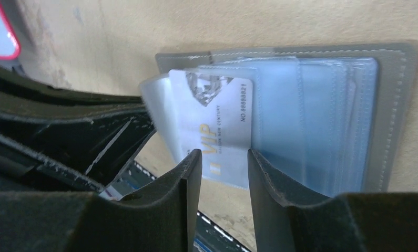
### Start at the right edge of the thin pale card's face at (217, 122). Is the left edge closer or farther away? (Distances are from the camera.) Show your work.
Normal (right, down, forward): [-0.48, 0.45, -0.76]
Result: farther away

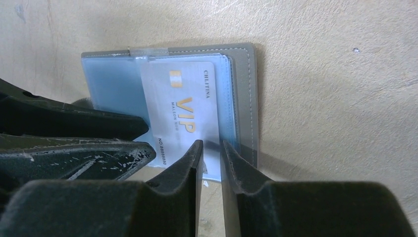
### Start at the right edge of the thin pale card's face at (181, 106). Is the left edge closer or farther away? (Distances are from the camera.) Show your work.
Normal (right, down, forward): [-0.39, 0.36, -0.85]
Result: farther away

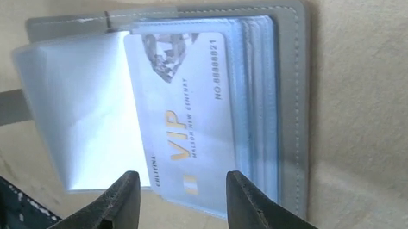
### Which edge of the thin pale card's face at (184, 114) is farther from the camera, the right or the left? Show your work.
Normal (right, down, forward): [-0.48, 0.37, -0.80]
Result: left

